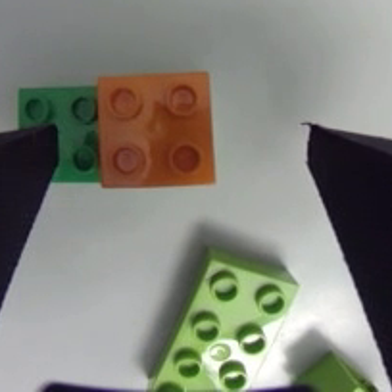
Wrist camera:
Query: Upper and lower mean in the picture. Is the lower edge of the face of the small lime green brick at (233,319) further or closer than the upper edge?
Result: further
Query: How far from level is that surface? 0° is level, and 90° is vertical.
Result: 2 degrees
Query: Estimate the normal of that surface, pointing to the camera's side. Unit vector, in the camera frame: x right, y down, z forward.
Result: (-0.02, 0.09, -1.00)
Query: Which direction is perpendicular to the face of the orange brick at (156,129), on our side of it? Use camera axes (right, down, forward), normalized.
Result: (-0.02, 0.10, -0.99)
